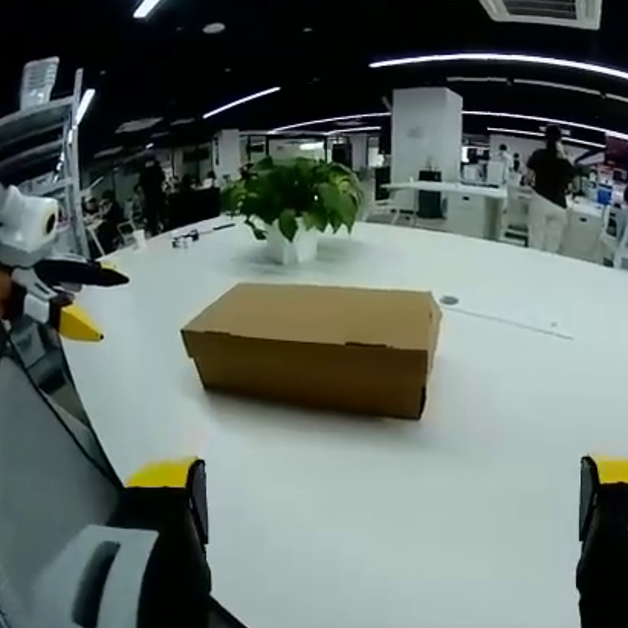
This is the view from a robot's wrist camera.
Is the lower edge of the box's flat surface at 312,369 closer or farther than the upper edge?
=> Farther.
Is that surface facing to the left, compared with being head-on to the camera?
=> Yes.
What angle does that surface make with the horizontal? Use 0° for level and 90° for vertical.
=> 88 deg.
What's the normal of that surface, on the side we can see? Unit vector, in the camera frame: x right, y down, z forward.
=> (-0.33, 0.47, -0.82)
